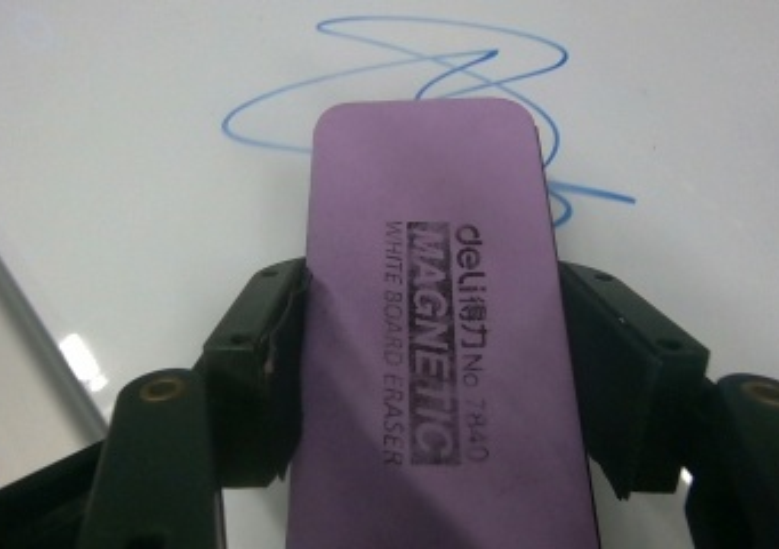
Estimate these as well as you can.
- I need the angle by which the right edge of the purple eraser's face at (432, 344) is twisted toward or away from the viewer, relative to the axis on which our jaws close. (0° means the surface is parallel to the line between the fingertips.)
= 5 deg toward.
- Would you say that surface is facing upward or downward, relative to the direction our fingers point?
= Up.
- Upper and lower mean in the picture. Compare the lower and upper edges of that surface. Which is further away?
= Upper.
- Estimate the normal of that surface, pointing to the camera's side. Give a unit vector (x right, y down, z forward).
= (-0.06, -0.37, -0.93)
